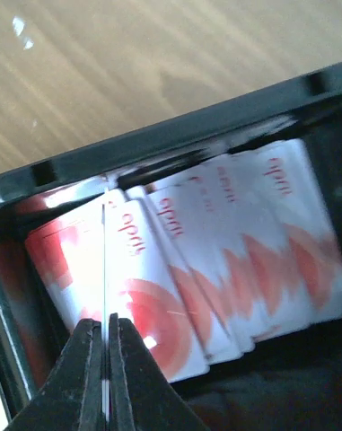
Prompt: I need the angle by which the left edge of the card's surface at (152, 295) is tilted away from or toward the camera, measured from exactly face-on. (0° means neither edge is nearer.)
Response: 10° toward

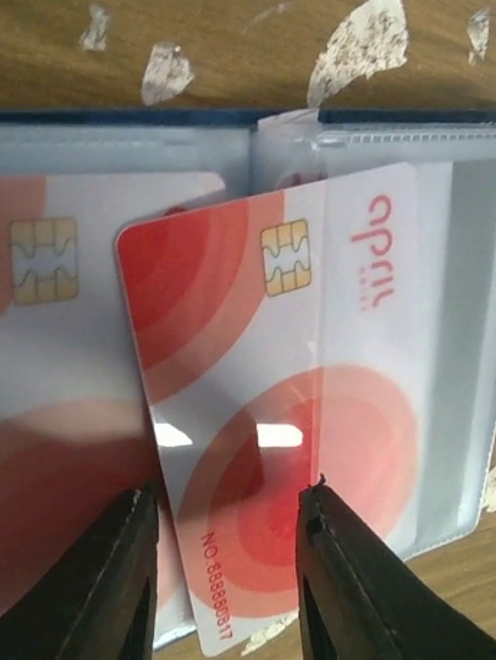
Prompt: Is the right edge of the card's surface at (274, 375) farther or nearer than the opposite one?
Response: Farther

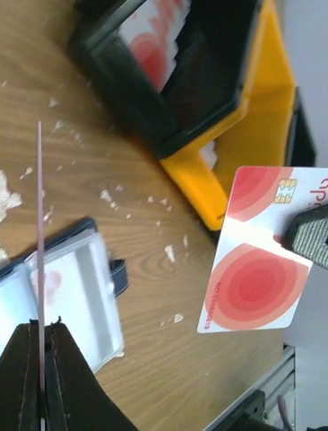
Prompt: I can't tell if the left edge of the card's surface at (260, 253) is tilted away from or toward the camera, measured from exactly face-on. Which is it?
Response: Toward

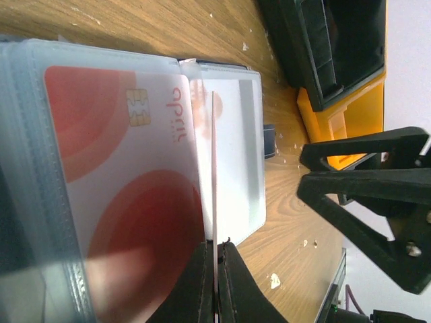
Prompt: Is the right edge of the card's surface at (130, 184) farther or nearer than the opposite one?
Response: Farther

